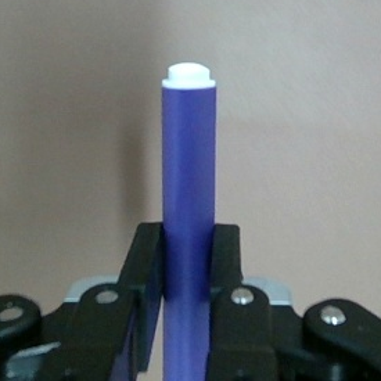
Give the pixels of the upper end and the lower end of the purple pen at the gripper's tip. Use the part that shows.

[188, 63] and [187, 380]

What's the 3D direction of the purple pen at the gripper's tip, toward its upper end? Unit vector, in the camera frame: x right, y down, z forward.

(0.00, -0.96, -0.26)

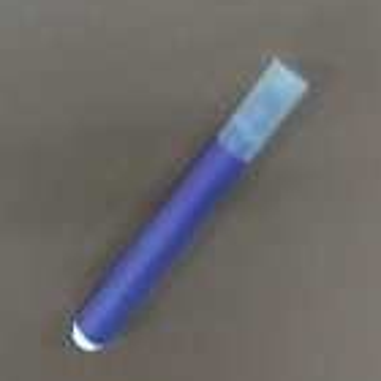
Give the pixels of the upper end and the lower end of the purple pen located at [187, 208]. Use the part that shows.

[295, 71] and [78, 346]

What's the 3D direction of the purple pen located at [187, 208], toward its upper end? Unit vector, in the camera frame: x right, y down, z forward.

(0.60, -0.76, -0.26)

